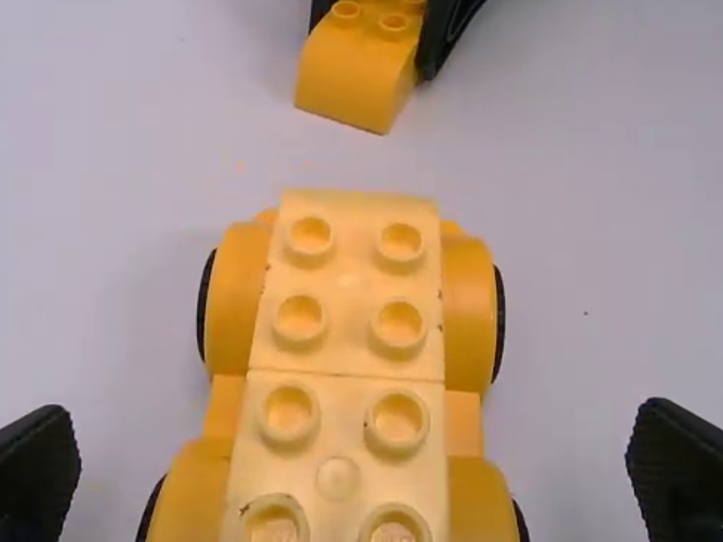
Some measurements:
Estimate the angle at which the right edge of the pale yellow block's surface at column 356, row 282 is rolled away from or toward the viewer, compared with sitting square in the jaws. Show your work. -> Normal (right, down, forward): x=0.04, y=-0.55, z=-0.84
Line between the fingertips: x=1.00, y=-0.01, z=0.01
Result: away by 2°
